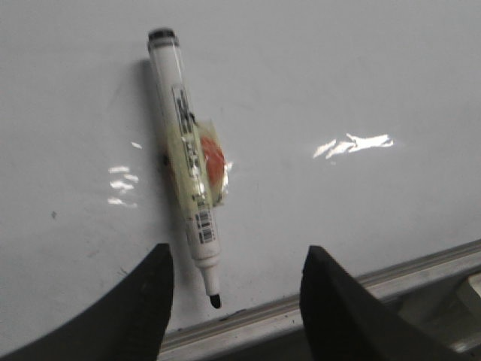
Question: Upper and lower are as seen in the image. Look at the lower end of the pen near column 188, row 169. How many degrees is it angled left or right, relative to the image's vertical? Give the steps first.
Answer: Ends: lower column 216, row 308; upper column 159, row 28
Result: Right by 12°

